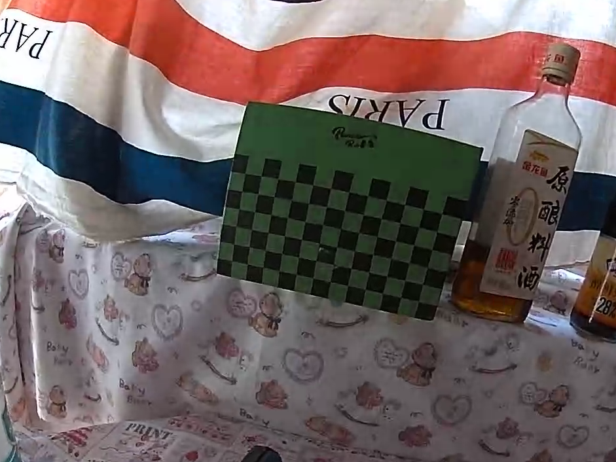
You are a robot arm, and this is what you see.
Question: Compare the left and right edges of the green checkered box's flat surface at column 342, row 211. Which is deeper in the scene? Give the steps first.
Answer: Normal (right, down, forward): x=-0.24, y=0.15, z=-0.96
Result: Left.

